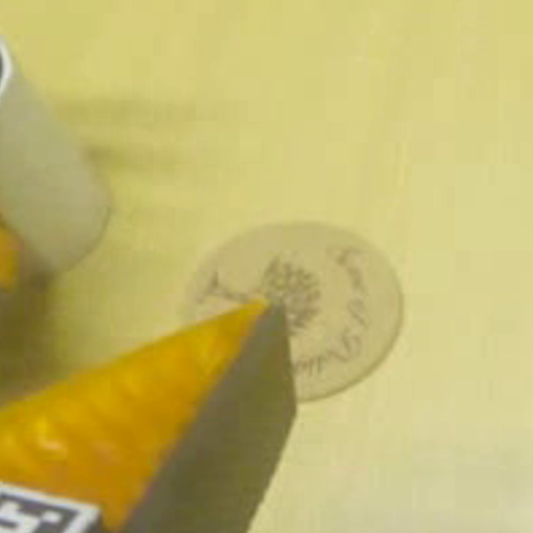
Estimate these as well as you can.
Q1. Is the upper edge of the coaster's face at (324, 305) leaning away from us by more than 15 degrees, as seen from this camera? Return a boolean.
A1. true

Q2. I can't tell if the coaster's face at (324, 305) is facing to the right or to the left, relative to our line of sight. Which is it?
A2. to the left

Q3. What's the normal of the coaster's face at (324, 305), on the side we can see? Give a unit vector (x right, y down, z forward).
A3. [-0.27, -0.52, -0.81]

